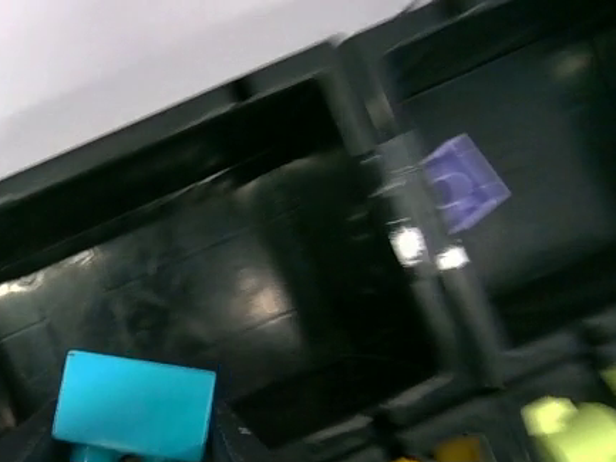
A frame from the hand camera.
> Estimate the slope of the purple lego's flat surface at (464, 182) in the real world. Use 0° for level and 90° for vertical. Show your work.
Normal (right, down, forward): x=0.23, y=-0.14, z=-0.96
Up: x=0.28, y=-0.16, z=-0.95
Result: 3 degrees
